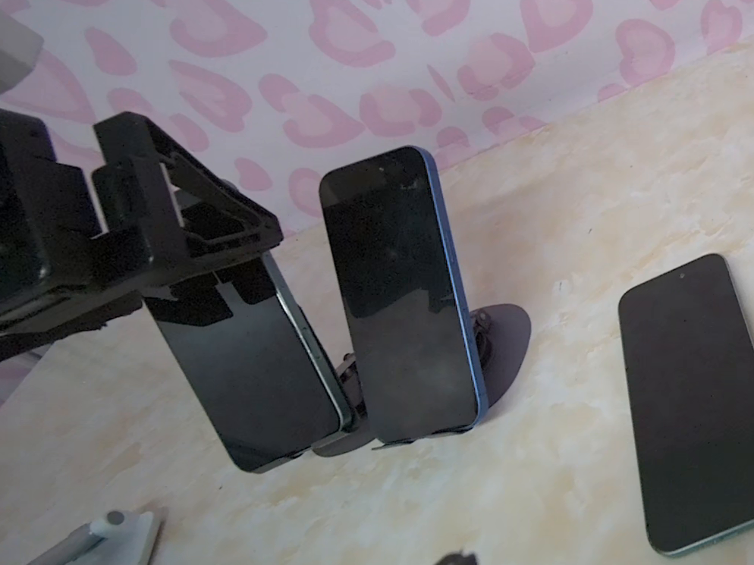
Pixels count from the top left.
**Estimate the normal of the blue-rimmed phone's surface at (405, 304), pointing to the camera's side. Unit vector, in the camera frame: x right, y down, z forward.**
(-0.69, 0.03, -0.73)

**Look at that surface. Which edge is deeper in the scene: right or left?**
the left edge

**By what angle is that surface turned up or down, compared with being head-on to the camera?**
down by 5°

